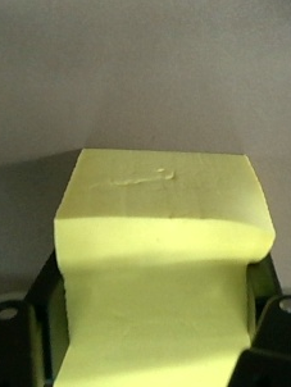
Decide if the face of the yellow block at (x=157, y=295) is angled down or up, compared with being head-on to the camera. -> Down
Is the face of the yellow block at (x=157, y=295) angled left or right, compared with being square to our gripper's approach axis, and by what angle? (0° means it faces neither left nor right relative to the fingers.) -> Right by 4°
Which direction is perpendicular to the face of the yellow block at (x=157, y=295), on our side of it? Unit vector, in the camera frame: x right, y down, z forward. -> (-0.01, 0.33, -0.94)
